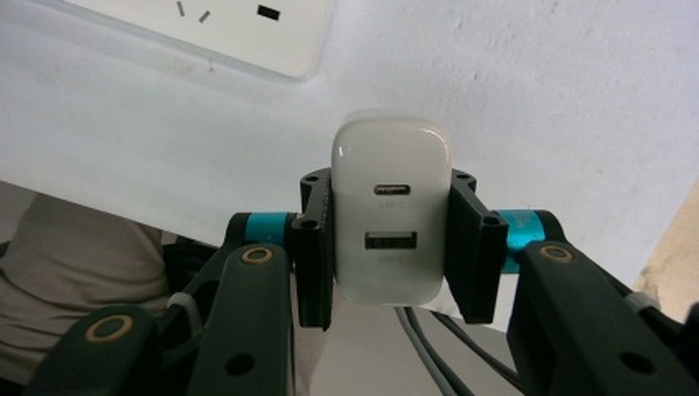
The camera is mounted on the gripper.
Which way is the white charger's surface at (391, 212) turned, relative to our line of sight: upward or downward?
downward
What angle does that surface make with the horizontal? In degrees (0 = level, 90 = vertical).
1°
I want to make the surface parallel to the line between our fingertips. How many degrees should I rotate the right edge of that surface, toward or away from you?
turn it away from me by 1°
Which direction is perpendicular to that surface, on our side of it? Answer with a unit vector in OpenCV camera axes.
[-0.01, 0.25, -0.97]
